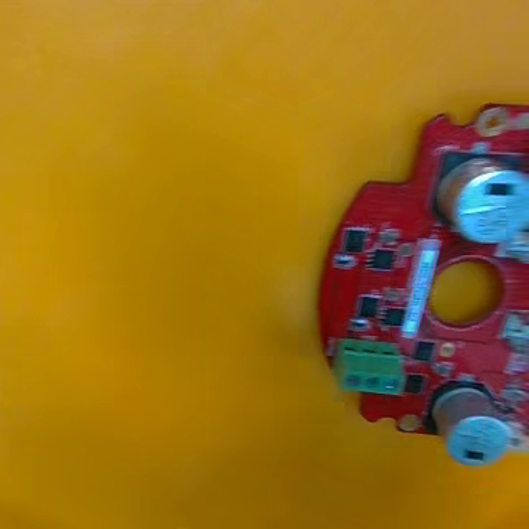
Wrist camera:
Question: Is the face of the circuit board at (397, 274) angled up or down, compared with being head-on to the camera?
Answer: Down

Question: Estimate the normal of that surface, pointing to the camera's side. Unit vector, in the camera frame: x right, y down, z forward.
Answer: (0.01, 0.35, -0.94)

